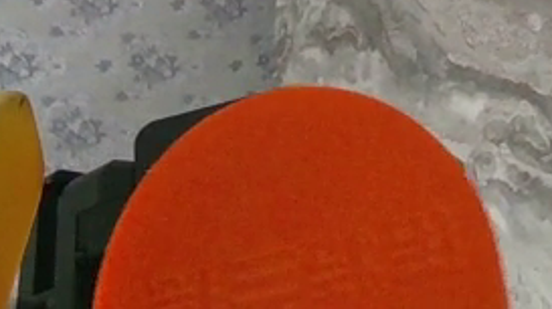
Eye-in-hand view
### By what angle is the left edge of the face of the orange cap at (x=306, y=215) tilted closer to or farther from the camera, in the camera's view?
Farther by 3°.

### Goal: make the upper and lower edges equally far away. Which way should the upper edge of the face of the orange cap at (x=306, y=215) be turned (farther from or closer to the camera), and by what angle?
Turn it closer to the camera by 8°.

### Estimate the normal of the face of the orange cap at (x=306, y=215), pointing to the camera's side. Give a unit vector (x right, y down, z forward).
(-0.09, -0.20, -0.98)

